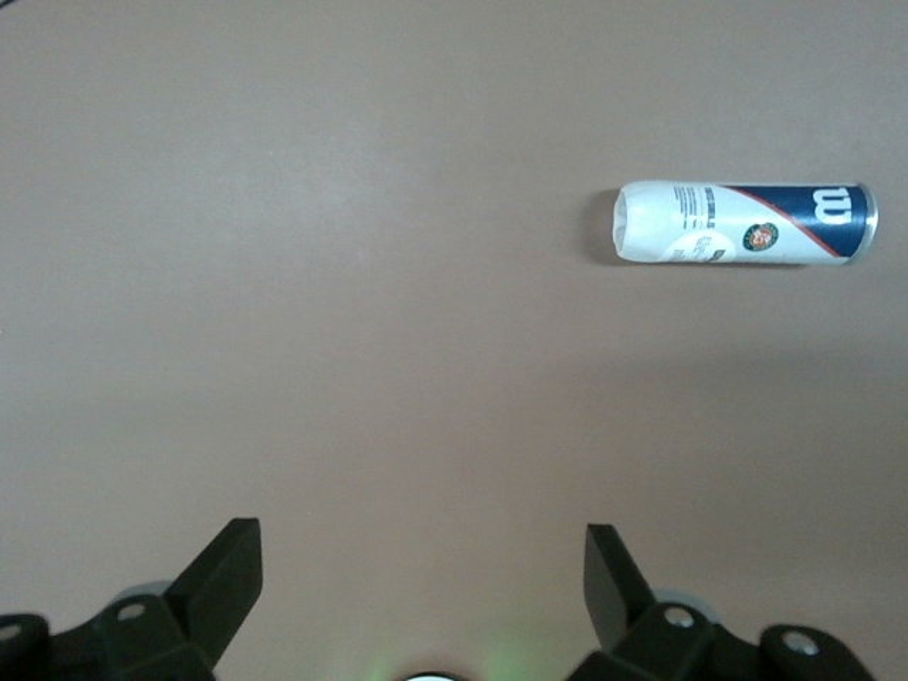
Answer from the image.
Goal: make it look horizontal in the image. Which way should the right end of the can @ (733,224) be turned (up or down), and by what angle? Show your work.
Ends: right (876,227); left (614,221)
Result: Turn it up by 1 degree.
